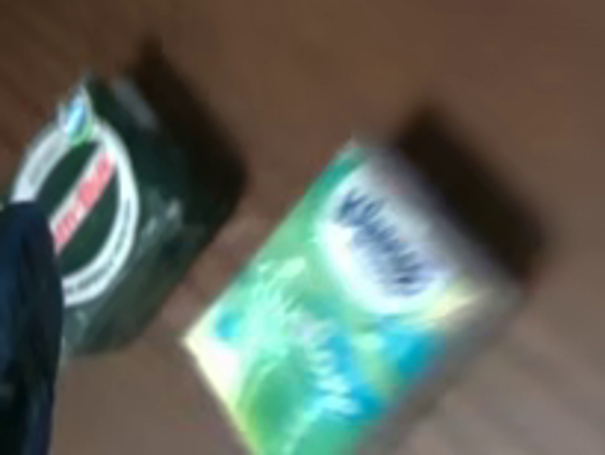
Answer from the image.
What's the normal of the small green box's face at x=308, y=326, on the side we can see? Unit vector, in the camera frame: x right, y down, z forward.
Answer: [-0.55, 0.02, -0.84]
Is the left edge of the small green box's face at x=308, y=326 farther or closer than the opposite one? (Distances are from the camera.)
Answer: Farther.
